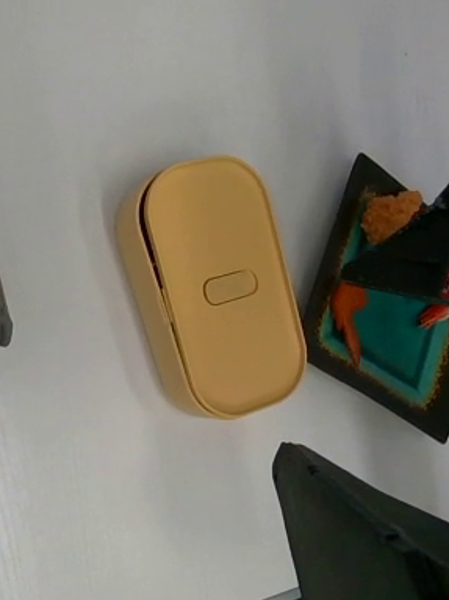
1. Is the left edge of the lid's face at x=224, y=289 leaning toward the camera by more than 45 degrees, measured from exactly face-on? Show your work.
Normal (right, down, forward): [0.50, -0.11, -0.86]
Result: No
